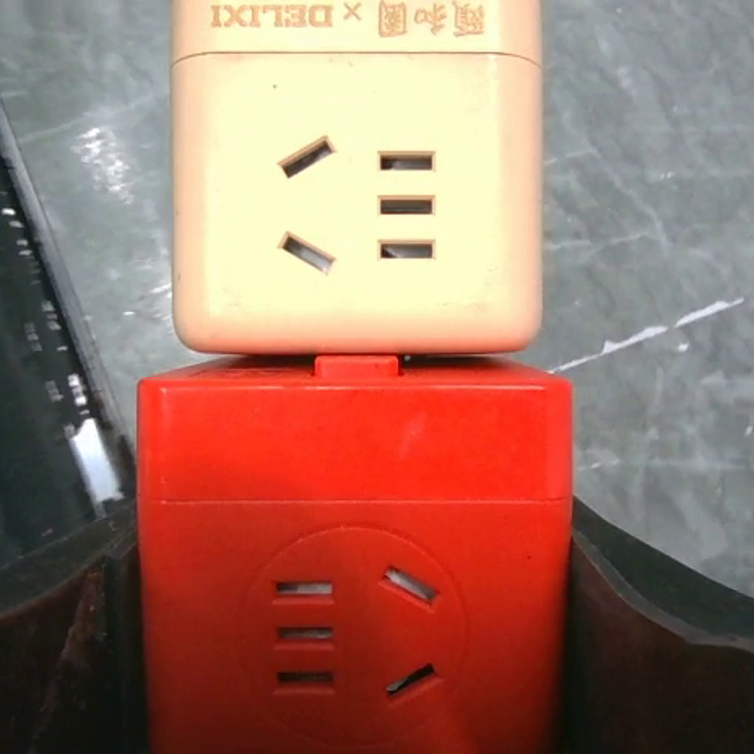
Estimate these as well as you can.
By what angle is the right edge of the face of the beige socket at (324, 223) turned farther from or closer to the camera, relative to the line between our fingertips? Farther by 3°.
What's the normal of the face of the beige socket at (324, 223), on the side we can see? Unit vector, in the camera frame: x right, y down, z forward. (0.02, 0.00, -1.00)
